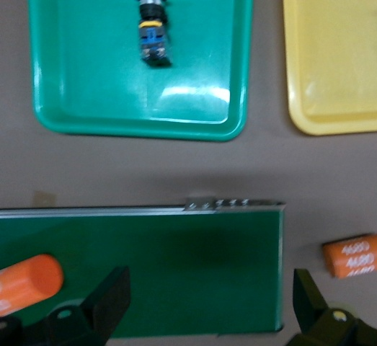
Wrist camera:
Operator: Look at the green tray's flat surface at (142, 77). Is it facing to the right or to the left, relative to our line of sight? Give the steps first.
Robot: Normal (right, down, forward): [-0.11, 0.12, -0.99]
Result: To the left.
